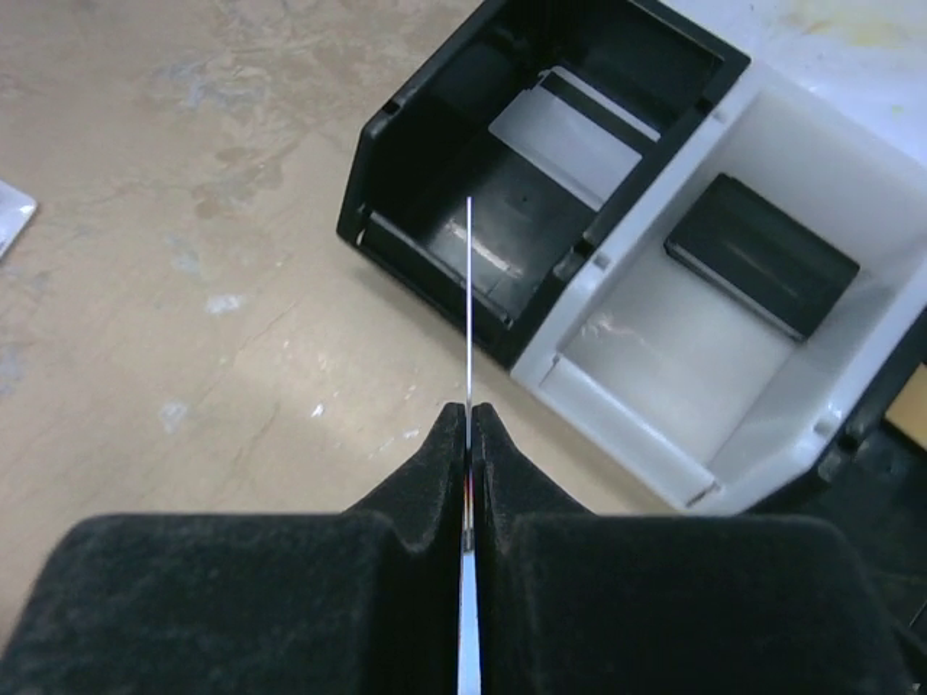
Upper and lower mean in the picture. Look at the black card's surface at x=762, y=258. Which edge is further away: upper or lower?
upper
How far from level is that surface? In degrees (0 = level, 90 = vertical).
1°
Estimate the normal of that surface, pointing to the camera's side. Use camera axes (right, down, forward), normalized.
(-0.08, -0.19, -0.98)
